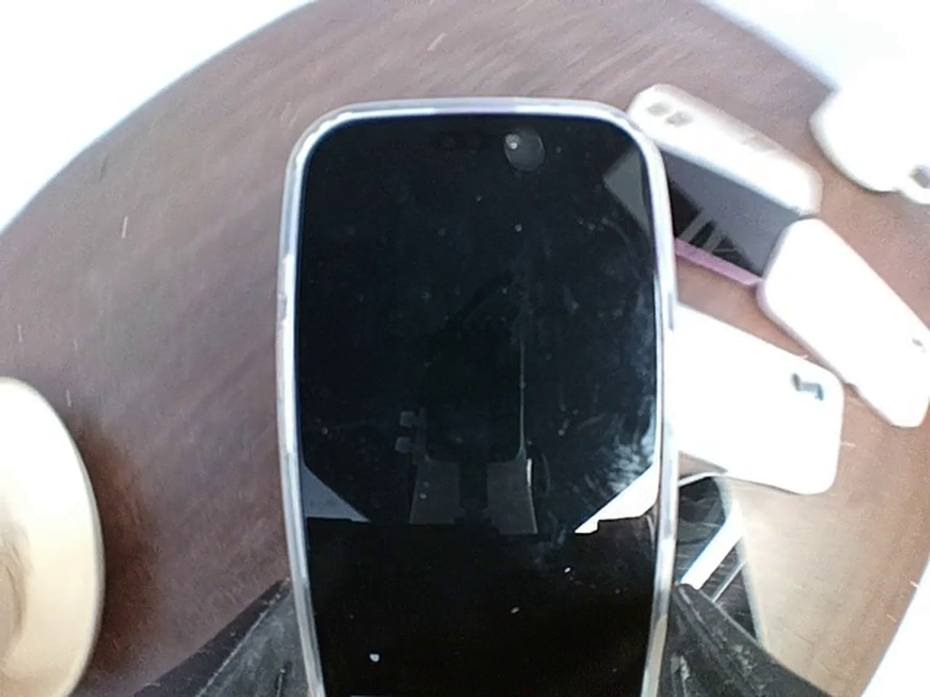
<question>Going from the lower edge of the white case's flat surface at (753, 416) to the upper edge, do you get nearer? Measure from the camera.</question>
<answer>No.</answer>
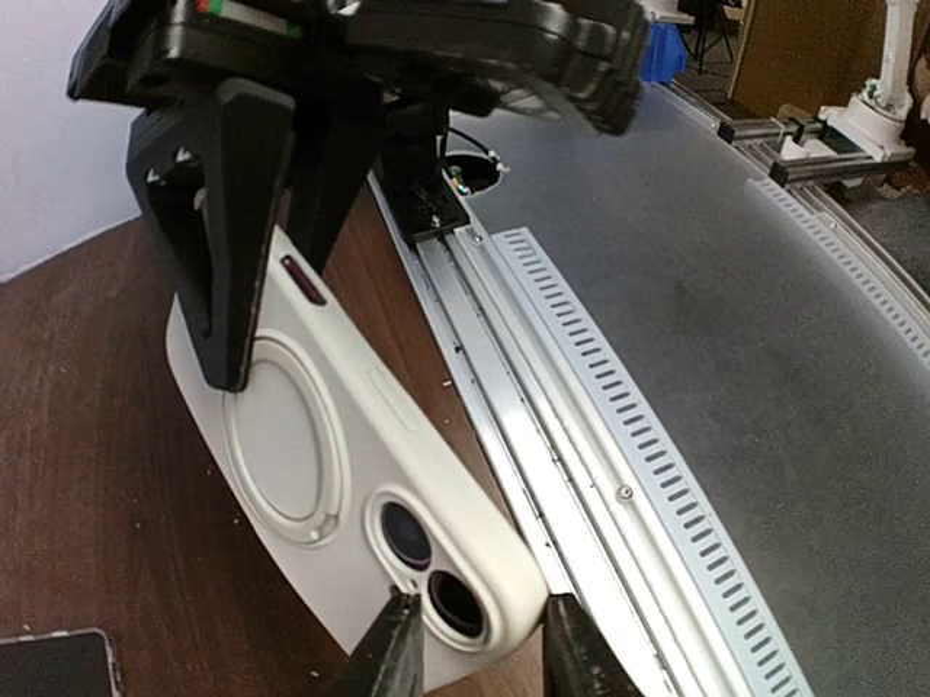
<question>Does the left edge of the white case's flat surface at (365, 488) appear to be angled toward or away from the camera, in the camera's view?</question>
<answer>Away.</answer>
